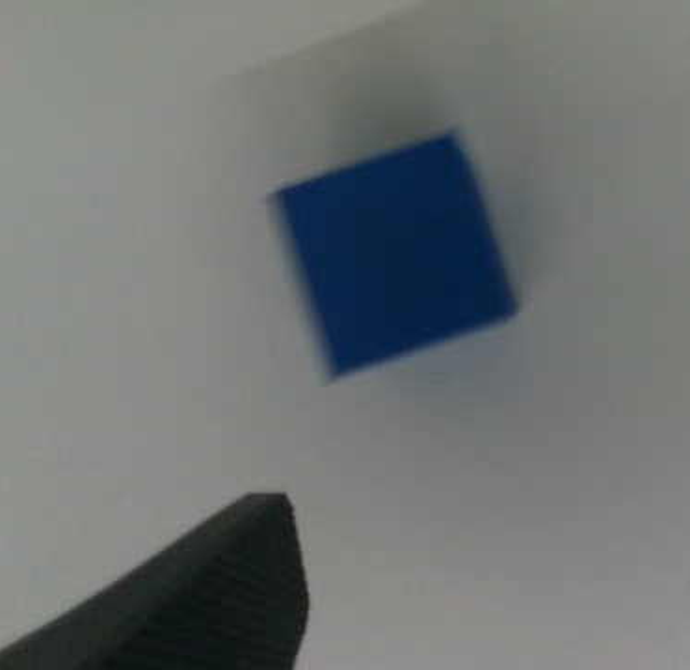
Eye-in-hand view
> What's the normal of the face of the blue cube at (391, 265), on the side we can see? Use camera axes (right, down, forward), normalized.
[-0.21, 0.06, -0.98]
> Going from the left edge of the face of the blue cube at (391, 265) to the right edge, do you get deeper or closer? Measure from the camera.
closer
